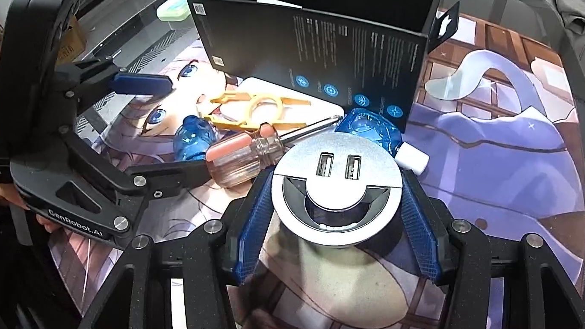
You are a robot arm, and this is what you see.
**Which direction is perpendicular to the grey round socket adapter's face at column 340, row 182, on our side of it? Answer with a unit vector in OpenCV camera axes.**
x=-0.17, y=-0.57, z=-0.80

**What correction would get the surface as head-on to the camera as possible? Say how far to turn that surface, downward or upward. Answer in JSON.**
{"turn": "down", "degrees": 31}

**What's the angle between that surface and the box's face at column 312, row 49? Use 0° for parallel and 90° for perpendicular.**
86 deg

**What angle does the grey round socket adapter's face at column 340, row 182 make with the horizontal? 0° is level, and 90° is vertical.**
5 deg

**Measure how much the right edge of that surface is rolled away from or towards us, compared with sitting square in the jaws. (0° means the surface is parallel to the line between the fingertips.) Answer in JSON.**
{"direction": "towards", "degrees": 3}

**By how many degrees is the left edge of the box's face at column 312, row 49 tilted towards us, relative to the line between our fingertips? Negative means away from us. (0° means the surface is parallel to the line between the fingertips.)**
-26

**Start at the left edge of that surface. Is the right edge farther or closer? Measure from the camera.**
closer

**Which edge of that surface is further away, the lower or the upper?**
the lower edge

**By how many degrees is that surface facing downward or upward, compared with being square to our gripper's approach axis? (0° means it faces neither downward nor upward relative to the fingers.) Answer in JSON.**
{"direction": "down", "degrees": 35}

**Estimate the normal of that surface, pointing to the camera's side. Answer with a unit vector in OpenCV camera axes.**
x=-0.51, y=0.78, z=-0.36

